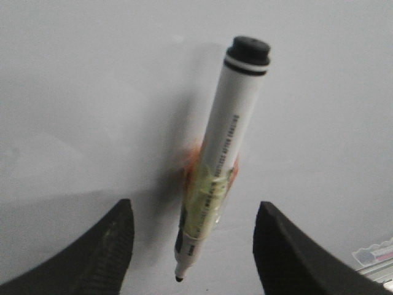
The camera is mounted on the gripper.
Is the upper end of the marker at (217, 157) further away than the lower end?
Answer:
No.
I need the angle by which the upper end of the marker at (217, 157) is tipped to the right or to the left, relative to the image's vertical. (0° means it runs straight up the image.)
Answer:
18 degrees right.
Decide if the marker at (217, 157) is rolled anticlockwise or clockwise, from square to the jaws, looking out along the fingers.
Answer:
Clockwise.
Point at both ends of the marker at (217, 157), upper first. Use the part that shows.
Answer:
(255, 38) and (178, 281)
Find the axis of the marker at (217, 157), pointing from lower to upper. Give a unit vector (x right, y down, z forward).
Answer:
x=0.23, y=-0.83, z=-0.52
